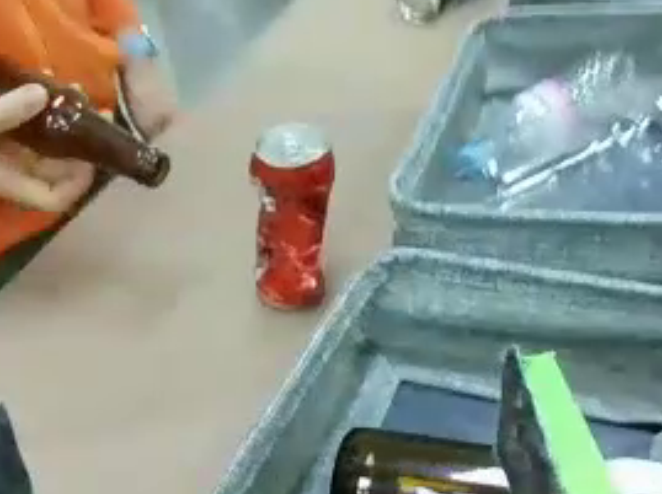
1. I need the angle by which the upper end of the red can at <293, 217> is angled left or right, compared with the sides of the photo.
0 degrees
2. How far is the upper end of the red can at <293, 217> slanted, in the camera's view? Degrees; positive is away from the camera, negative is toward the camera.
-35
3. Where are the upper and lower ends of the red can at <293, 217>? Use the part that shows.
<293, 124> and <292, 310>
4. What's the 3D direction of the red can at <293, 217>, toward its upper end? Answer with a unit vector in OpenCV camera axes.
[0.03, -0.81, -0.59]
